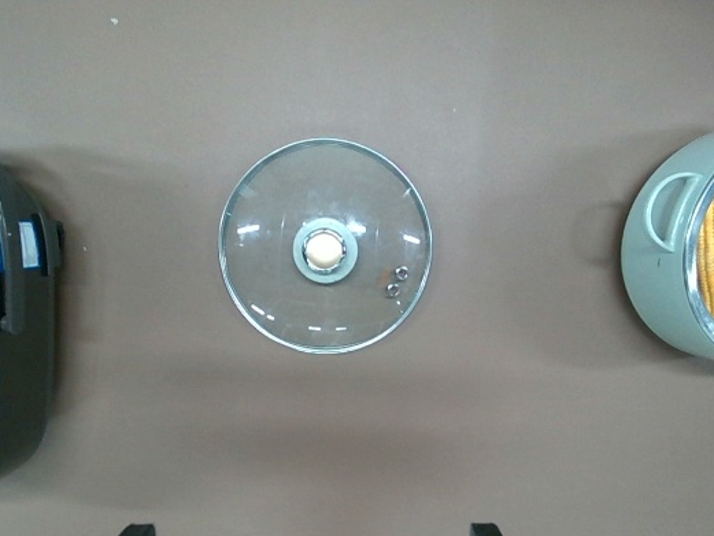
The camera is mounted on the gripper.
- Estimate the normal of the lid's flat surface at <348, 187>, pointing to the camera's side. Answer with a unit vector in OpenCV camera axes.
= x=0.02, y=0.05, z=-1.00
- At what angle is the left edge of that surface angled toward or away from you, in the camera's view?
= 0 degrees
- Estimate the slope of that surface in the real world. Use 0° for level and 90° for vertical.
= 0 degrees
